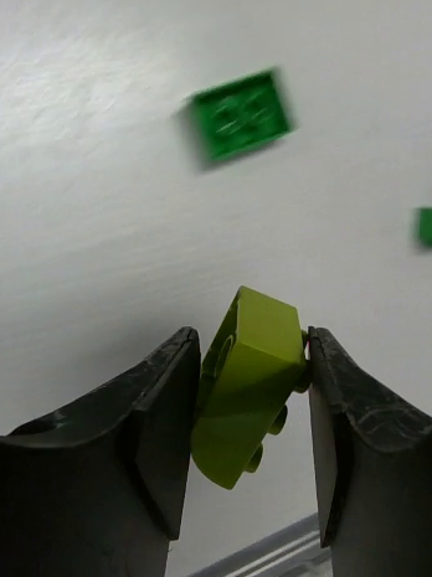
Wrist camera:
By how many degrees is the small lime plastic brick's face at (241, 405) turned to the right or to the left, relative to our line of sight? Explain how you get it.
Normal (right, down, forward): x=-0.10, y=0.40, z=-0.91
Result: Left by 3°
